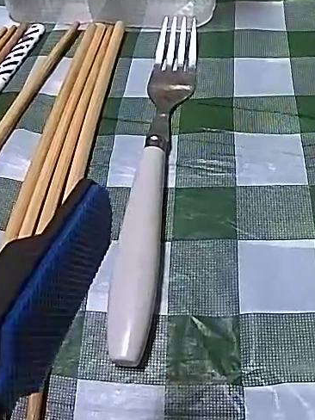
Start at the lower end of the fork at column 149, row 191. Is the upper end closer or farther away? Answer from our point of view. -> Farther away.
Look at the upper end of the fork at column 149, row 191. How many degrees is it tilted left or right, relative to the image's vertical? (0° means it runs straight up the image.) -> 10 degrees right.
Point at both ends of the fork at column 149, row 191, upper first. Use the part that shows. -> column 185, row 16 and column 121, row 366
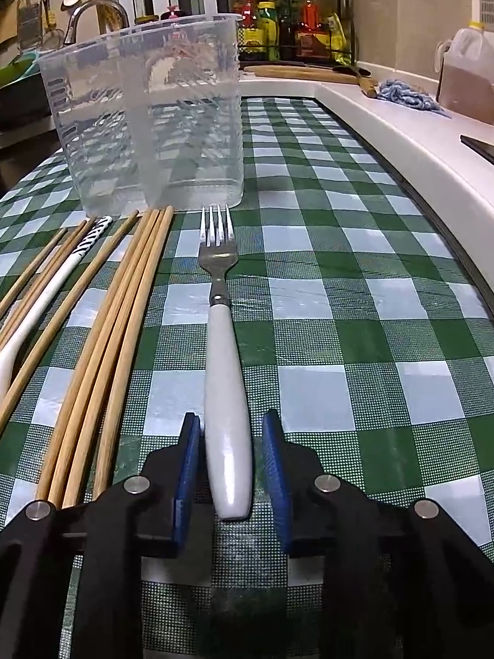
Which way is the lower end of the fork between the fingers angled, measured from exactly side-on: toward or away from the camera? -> Toward.
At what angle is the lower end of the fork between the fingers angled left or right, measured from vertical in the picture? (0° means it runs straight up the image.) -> 3 degrees right.
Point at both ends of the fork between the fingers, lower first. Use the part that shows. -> column 231, row 519 and column 216, row 205
